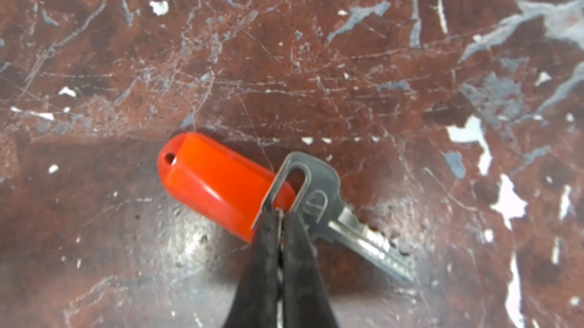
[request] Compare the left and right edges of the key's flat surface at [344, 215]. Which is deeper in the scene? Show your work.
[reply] Normal (right, down, forward): (0.14, 0.24, -0.96)
Result: the right edge
